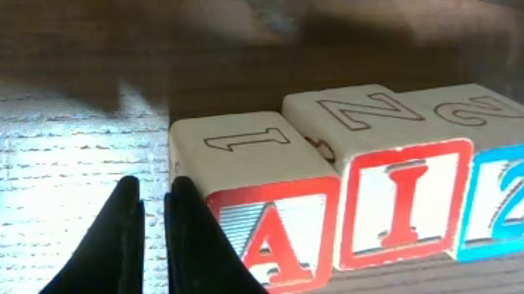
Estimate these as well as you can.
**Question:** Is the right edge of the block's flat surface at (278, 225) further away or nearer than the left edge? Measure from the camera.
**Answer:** further away

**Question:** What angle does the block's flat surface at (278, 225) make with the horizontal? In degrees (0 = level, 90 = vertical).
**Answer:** 2°

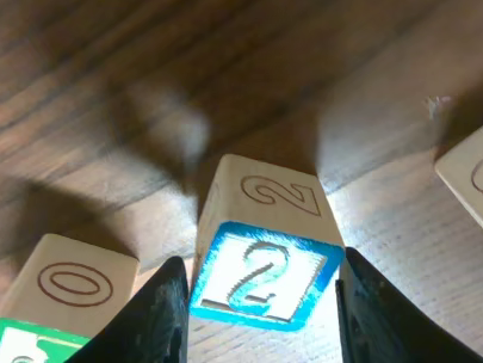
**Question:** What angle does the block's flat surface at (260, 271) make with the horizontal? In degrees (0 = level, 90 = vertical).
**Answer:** 5°

